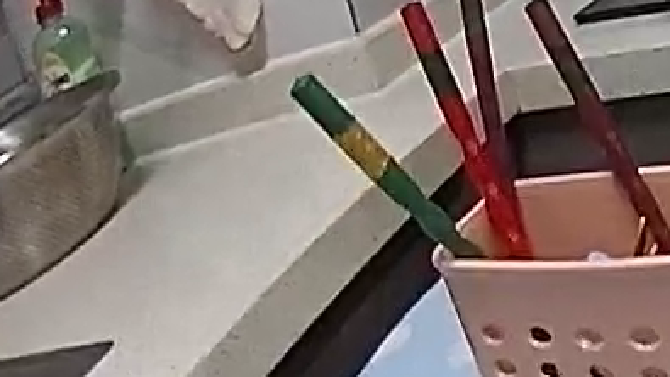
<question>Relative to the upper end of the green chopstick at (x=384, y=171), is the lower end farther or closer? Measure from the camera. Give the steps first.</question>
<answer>Ends: lower (x=475, y=264); upper (x=296, y=78)
Axis, upper to lower (right, down, forward): x=0.69, y=0.65, z=0.32
Result: Farther.</answer>
